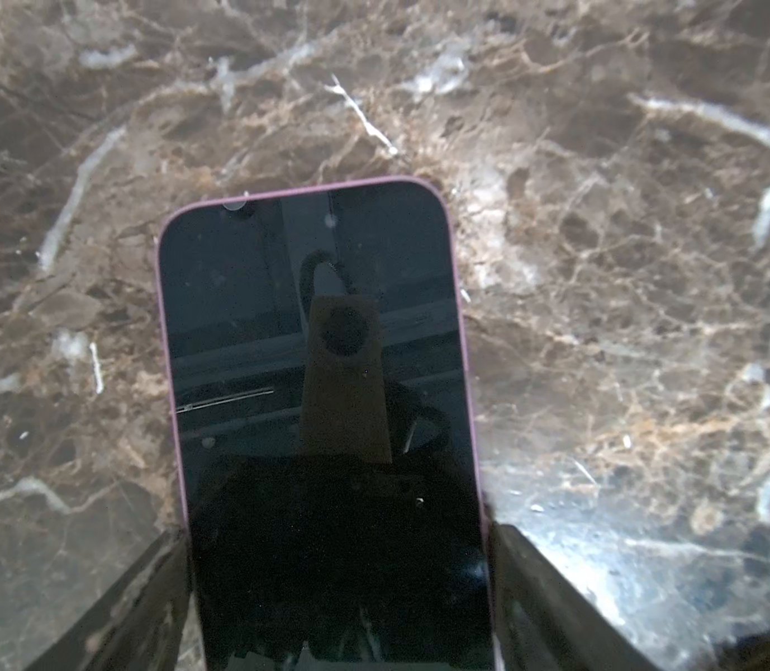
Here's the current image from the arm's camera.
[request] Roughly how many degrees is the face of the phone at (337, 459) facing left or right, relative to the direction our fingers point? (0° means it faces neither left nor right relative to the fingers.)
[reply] 3 deg left
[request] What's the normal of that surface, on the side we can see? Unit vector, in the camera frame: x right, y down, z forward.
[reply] (0.09, -0.02, -1.00)
